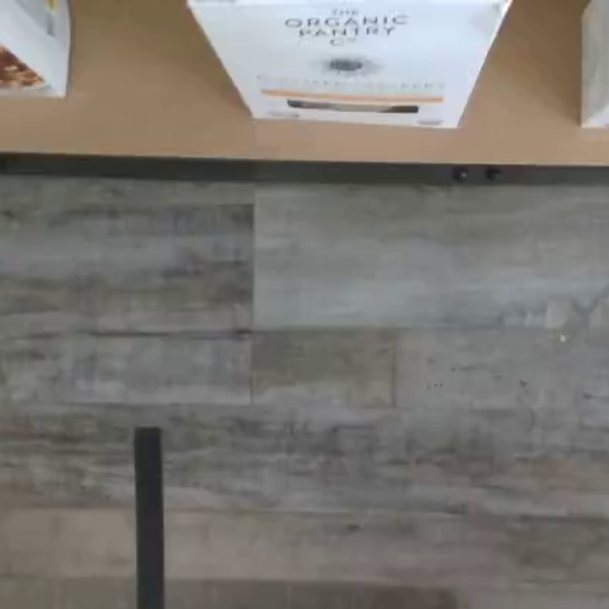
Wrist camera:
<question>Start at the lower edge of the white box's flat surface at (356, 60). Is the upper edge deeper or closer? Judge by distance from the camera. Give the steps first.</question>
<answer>Normal (right, down, forward): x=-0.04, y=1.00, z=-0.03
Result: closer</answer>
